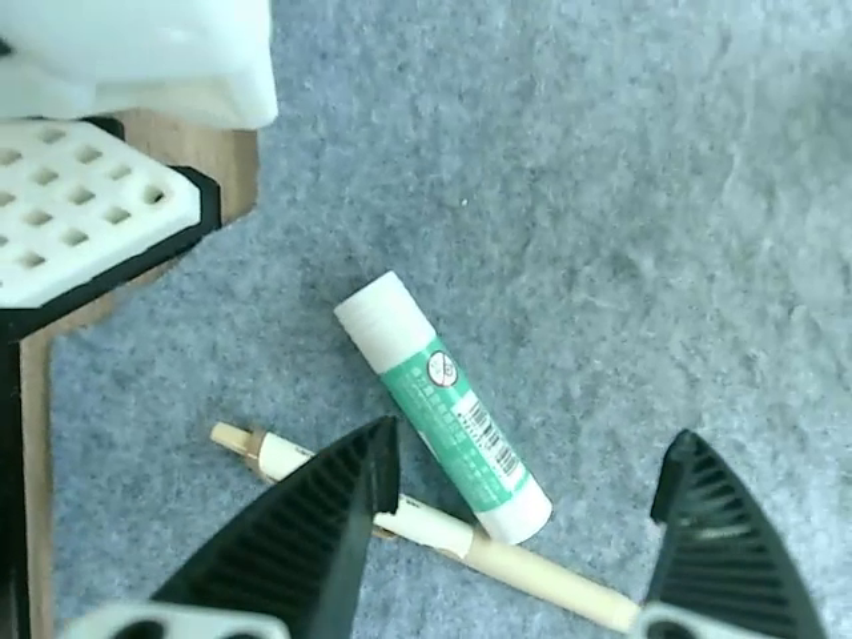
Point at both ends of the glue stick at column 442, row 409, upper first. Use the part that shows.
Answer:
column 360, row 290 and column 530, row 536
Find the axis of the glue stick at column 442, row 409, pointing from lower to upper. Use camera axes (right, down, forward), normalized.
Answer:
x=-0.57, y=-0.82, z=-0.05
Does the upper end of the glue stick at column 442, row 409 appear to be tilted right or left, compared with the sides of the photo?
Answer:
left
